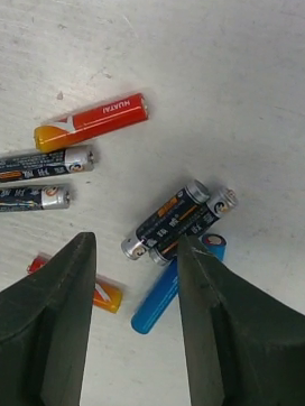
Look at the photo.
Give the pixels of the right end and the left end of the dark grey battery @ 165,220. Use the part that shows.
205,186 and 126,255

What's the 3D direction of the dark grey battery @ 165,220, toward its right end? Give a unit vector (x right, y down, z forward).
[0.66, -0.61, -0.44]

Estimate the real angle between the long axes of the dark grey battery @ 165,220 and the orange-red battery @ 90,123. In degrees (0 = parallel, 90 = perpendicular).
29 deg

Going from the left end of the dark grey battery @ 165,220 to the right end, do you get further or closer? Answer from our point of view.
closer

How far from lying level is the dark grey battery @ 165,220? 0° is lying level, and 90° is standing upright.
3 deg

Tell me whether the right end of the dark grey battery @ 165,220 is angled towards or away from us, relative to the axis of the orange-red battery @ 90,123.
towards us

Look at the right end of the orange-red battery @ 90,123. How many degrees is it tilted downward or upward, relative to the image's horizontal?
19 deg upward

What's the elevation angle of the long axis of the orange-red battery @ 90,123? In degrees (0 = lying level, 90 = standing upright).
1 deg

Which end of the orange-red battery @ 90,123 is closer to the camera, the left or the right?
the right end

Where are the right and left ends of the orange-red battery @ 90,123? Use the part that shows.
146,105 and 35,142

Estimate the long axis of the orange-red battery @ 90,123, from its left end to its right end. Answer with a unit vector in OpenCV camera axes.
[0.94, -0.27, -0.20]

